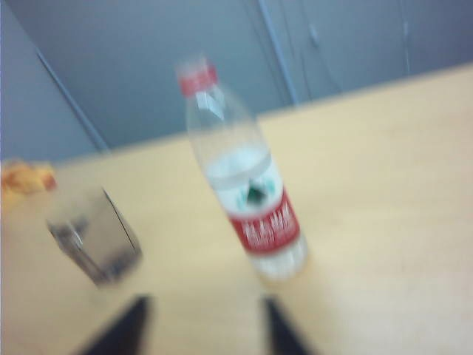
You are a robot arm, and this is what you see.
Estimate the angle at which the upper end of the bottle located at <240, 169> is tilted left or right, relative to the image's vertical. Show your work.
Ends: upper <190, 60>; lower <290, 276>
Result: left by 25 deg
